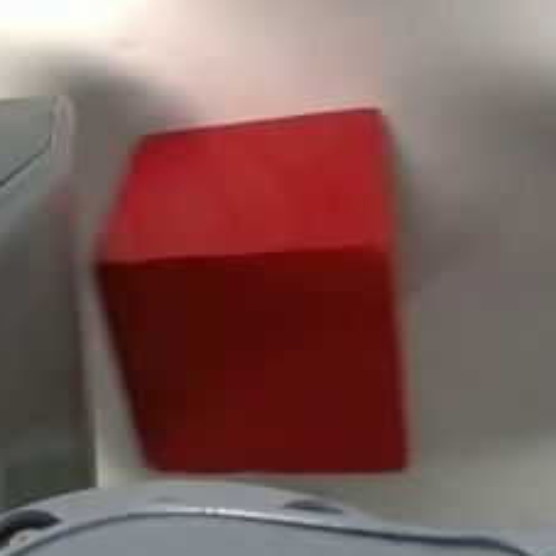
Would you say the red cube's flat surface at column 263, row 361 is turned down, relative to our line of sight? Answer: Yep.
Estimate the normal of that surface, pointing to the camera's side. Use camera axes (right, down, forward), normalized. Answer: [-0.06, 0.48, -0.88]
